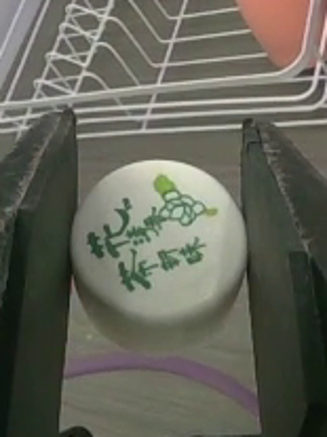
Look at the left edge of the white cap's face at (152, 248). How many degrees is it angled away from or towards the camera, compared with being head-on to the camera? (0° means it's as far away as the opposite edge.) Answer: Towards by 1 degree.
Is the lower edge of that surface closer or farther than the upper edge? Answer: Closer.
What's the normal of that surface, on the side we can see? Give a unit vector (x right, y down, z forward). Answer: [0.03, -0.47, -0.88]
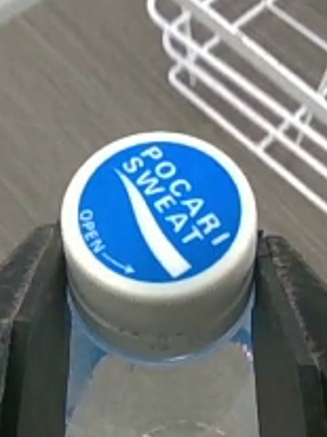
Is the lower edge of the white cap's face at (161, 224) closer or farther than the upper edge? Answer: Closer.
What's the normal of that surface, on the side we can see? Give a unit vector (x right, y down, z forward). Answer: [0.01, -0.49, -0.87]
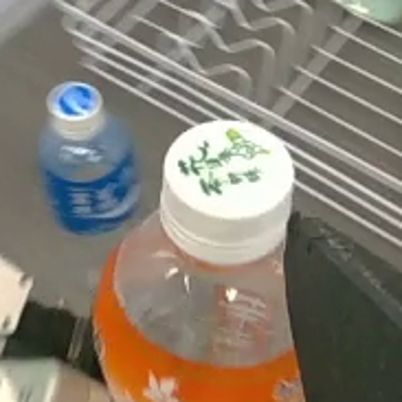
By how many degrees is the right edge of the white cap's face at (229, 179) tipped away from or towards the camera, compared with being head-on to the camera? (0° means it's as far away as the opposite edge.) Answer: Towards by 1 degree.
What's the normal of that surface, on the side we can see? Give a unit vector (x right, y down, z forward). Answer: [-0.03, -0.60, -0.80]
